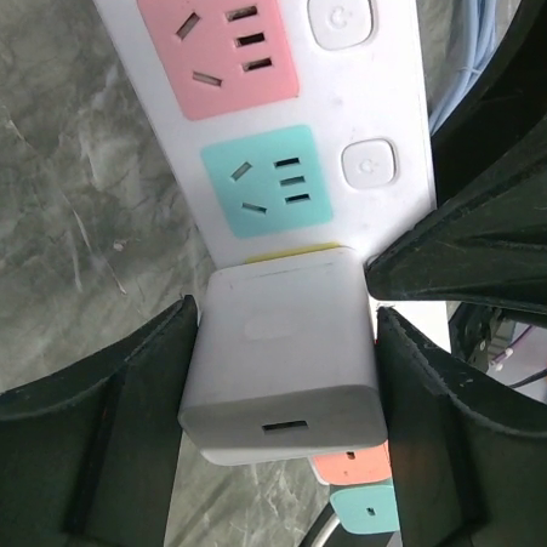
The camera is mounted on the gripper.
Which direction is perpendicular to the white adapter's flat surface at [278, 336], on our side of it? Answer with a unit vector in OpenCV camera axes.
x=-0.23, y=-0.73, z=-0.64
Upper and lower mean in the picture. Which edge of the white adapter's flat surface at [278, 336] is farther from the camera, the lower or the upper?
The upper edge.
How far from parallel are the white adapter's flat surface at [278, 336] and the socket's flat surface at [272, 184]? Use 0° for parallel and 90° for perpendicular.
88°.
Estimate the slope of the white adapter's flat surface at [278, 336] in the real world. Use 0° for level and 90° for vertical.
81°.
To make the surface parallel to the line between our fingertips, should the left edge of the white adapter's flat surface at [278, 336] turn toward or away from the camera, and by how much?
Turn it toward the camera by 11°.
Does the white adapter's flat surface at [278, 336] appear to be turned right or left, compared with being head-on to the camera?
Left.
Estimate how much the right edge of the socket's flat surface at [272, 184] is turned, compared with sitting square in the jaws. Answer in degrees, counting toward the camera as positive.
-1
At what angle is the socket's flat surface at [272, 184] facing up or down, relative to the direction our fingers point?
Up by 13°.
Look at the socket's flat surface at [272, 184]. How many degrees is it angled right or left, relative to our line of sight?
Left by 4°.
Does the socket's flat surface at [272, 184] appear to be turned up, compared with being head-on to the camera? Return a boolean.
False
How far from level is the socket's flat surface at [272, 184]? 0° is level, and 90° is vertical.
52°.
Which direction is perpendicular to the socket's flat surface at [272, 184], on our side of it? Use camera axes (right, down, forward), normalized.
x=-0.05, y=0.64, z=-0.77
